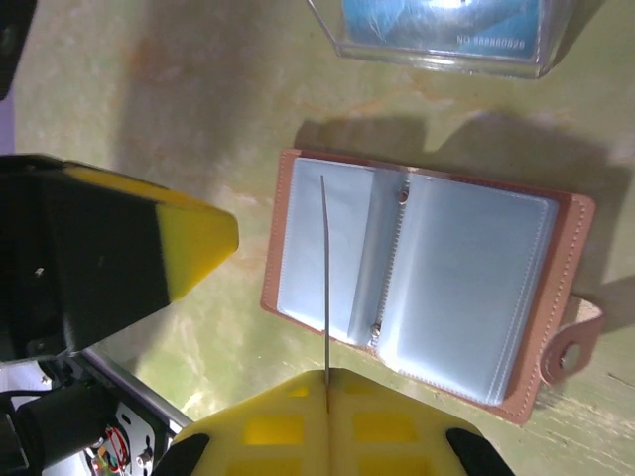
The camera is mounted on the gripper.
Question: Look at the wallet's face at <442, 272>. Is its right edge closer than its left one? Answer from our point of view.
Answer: Yes.

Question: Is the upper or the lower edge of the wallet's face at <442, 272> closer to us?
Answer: The upper edge.

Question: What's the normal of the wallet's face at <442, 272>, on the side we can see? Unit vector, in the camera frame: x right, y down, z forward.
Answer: x=-0.55, y=0.08, z=-0.83

